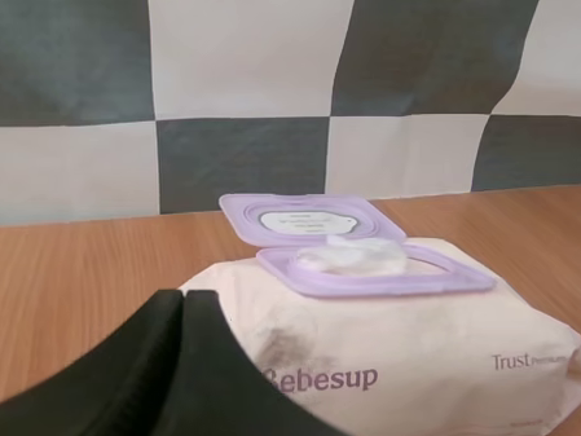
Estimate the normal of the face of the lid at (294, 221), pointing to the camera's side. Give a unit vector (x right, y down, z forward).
[0.19, -0.89, -0.42]
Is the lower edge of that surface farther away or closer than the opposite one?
Closer.
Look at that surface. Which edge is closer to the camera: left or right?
Left.
